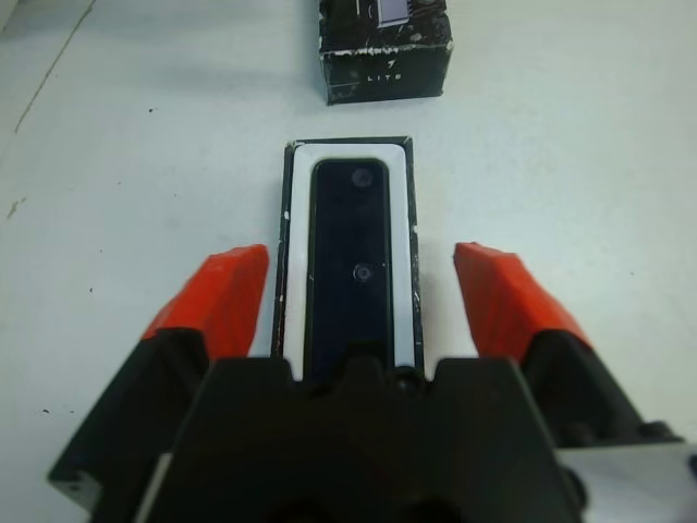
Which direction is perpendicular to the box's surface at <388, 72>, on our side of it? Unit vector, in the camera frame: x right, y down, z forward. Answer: (0.04, 0.93, -0.36)
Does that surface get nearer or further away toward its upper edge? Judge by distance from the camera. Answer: nearer
